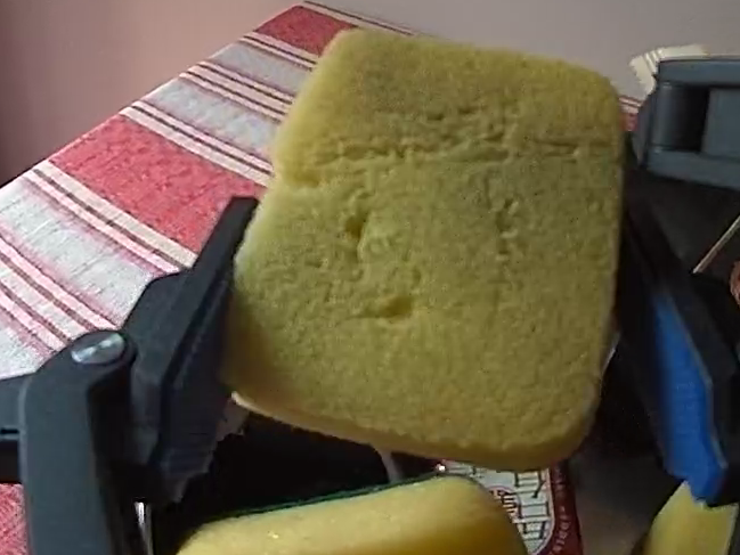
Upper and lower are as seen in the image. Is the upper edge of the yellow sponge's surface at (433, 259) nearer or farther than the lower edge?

Farther.

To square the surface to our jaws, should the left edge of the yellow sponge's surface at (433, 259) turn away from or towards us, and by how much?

0°.

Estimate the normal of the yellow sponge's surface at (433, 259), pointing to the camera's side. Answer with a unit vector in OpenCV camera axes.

(-0.08, -0.19, -0.98)

